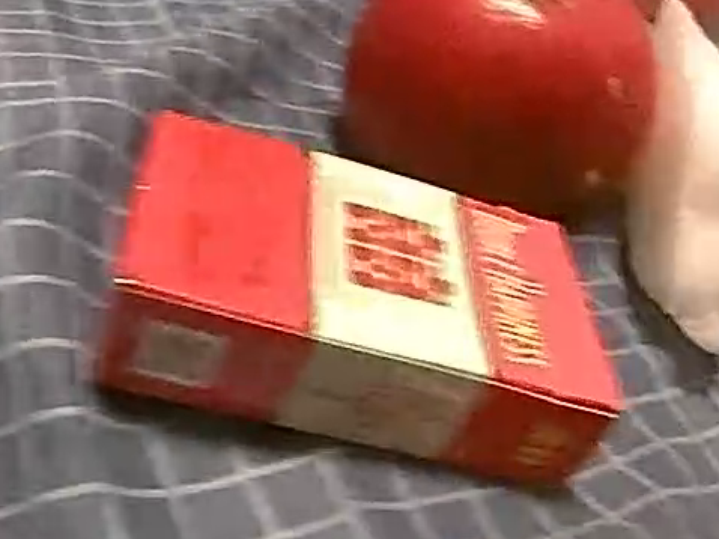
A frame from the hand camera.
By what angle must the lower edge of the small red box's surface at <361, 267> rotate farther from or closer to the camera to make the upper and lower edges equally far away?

turn it 51° farther from the camera

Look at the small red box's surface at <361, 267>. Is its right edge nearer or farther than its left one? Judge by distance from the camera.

farther

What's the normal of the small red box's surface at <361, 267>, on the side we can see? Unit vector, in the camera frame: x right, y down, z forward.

(0.32, -0.73, -0.60)

